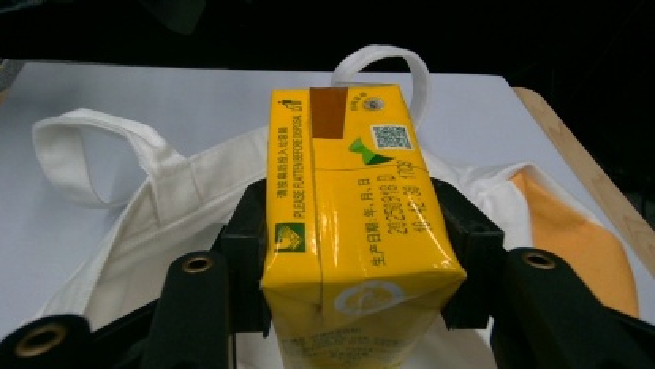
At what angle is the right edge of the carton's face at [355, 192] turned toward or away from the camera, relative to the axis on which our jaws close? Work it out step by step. Normal (right, down, forward): x=0.09, y=-0.62, z=-0.78
Line between the fingertips: x=1.00, y=0.00, z=0.03
Result: 4° away
